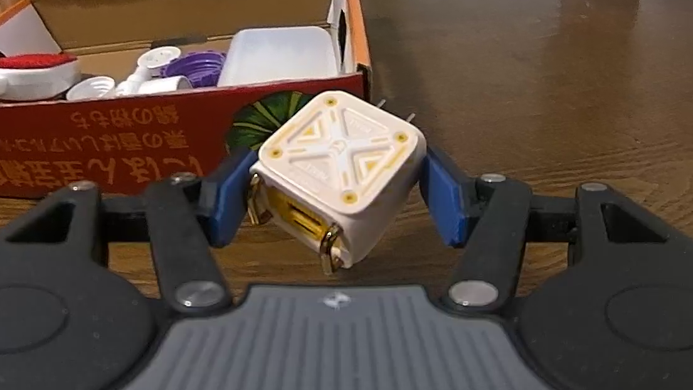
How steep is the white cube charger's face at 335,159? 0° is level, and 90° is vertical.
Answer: 13 degrees.
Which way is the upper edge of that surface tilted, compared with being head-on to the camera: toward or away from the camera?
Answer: Away.
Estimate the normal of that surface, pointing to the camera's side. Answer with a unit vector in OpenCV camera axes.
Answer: (-0.01, -0.57, -0.82)
